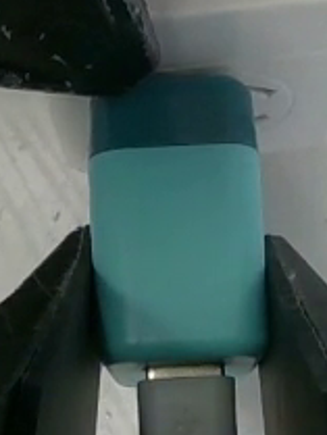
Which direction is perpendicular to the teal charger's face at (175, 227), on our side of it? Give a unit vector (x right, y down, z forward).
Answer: (0.00, -0.22, -0.98)
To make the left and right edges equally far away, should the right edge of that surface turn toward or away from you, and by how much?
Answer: Turn it 1° toward me
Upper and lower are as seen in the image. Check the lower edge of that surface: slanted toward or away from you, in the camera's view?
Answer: Toward me
